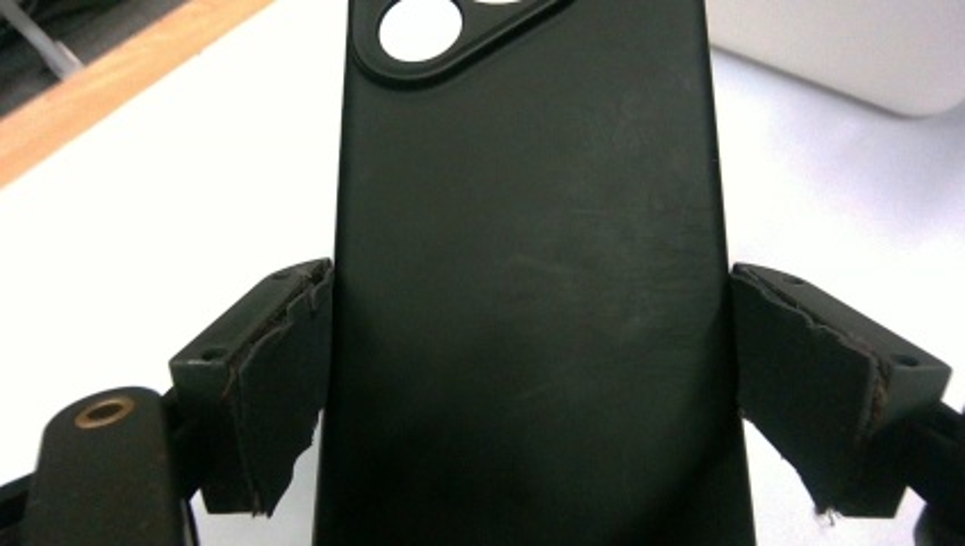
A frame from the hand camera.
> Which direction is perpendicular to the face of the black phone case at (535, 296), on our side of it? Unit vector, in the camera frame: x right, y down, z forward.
[0.00, -0.16, -0.99]
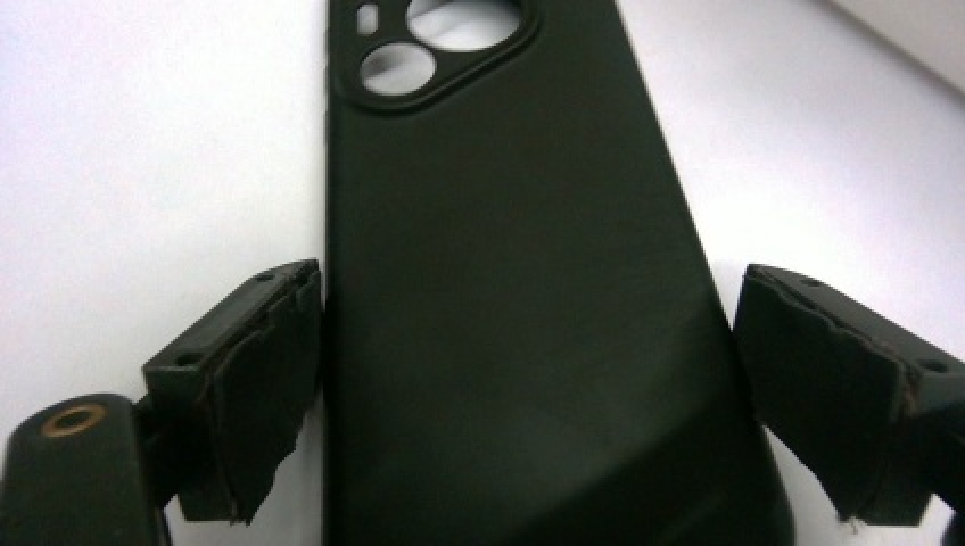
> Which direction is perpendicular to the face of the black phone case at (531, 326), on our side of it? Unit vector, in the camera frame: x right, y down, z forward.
[-0.01, -0.41, -0.91]
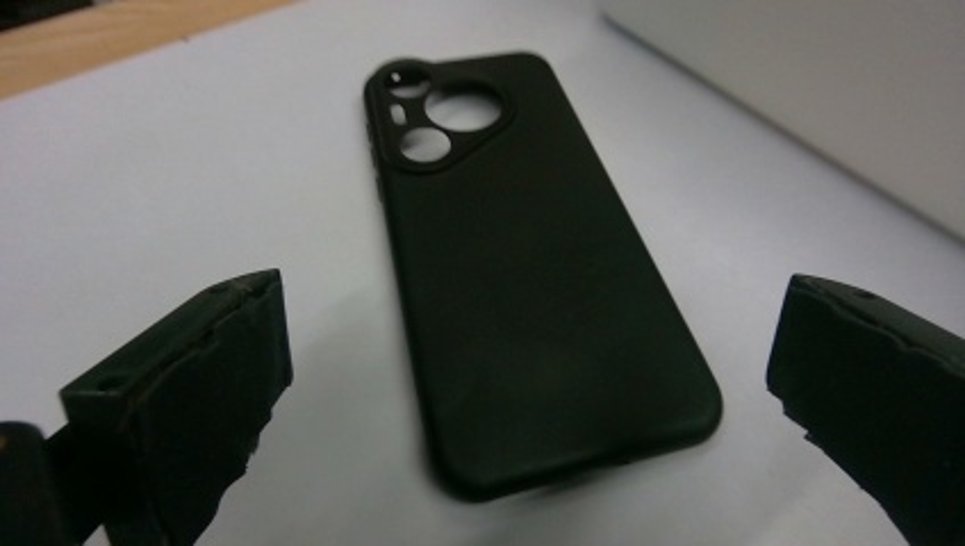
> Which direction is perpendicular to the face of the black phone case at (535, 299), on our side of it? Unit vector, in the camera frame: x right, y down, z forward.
[0.03, -0.54, -0.84]
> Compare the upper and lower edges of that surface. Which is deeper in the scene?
the upper edge
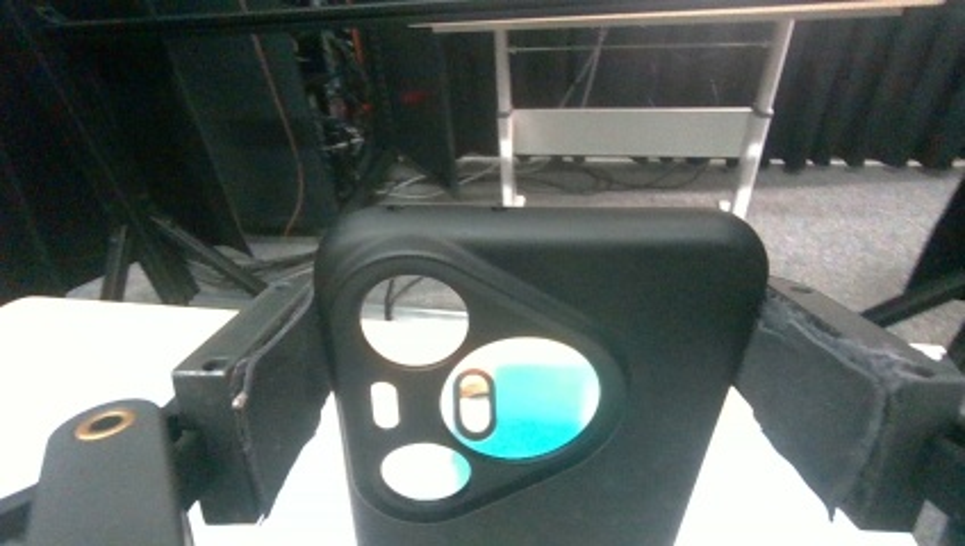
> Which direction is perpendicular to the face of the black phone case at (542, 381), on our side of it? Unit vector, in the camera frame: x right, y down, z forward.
[0.04, 0.34, -0.94]
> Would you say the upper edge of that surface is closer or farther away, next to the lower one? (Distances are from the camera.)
closer
